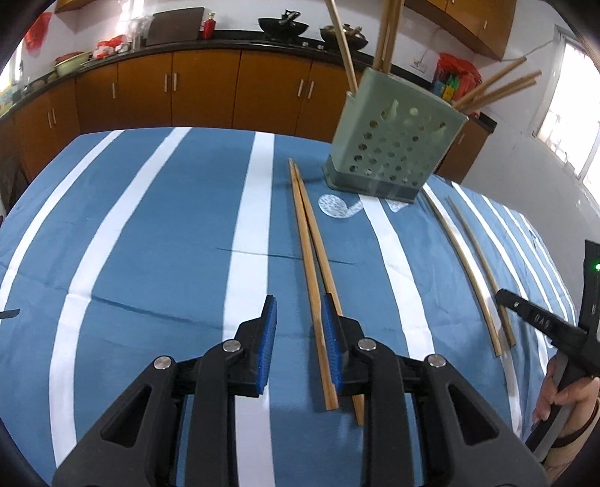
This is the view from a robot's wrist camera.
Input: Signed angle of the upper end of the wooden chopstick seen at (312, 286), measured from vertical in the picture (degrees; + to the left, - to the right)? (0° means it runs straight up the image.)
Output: 9
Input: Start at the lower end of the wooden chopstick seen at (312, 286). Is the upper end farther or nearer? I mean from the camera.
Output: Farther.
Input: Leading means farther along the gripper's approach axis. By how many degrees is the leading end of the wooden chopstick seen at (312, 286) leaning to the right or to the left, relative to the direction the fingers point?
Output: 8° to the left.
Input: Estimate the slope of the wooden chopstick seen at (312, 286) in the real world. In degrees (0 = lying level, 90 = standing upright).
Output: 2°.
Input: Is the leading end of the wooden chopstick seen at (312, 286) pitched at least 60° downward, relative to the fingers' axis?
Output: No.
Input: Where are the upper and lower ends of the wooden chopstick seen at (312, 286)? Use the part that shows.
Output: (291, 161) and (331, 409)
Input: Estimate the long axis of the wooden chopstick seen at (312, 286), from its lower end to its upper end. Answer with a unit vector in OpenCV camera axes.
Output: (-0.11, -0.79, 0.61)
